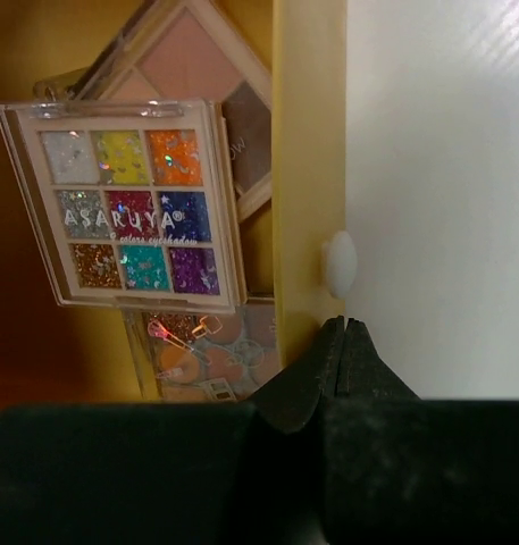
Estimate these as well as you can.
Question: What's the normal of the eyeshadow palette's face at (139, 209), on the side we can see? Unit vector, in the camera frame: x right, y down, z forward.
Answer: [-0.37, 0.30, -0.88]

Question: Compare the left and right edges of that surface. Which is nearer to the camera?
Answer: Right

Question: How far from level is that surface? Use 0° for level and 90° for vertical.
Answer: 4 degrees

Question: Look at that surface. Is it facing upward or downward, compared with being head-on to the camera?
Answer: Down

